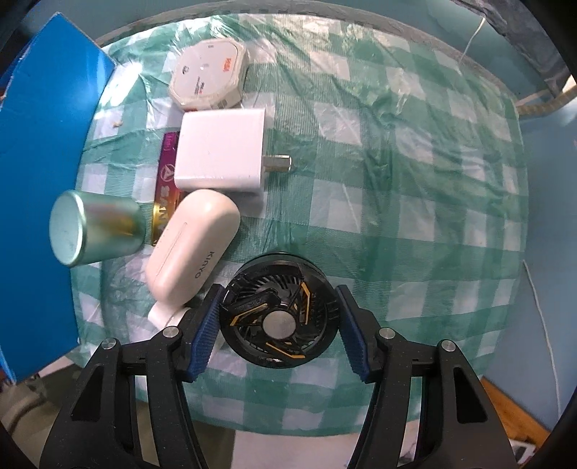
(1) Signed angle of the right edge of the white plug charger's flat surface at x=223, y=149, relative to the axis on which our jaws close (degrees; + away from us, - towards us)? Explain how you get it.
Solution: Normal (right, down, forward): [0.03, 0.05, -1.00]
Line between the fingertips: [1.00, 0.00, 0.04]
Result: -1
